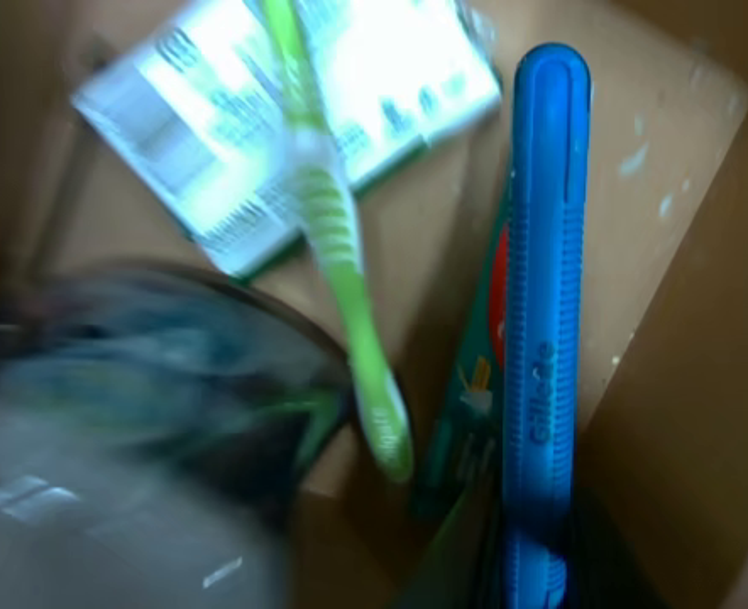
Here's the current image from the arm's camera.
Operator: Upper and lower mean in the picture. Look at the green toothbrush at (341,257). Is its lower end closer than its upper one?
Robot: no
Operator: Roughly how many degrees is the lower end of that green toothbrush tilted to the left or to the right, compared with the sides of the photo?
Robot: 15 degrees right
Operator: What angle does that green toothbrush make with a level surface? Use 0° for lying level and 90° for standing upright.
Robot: 5 degrees
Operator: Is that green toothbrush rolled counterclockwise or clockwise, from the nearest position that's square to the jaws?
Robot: CCW
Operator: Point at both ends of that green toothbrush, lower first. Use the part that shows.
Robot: (400,482) and (275,0)
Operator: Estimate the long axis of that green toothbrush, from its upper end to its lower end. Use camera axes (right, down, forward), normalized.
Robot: x=0.22, y=0.93, z=0.30
